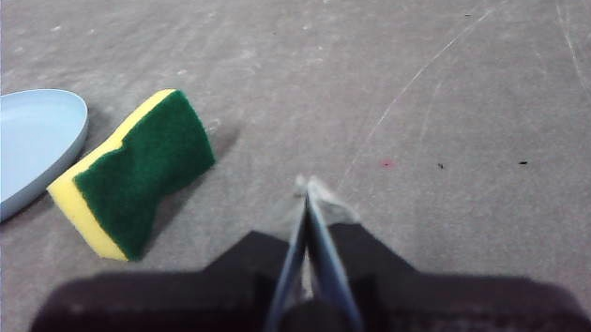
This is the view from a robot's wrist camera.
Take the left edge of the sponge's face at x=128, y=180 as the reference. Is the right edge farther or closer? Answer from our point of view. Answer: Farther.
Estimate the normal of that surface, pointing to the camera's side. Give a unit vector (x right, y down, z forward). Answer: x=0.94, y=0.05, z=-0.34
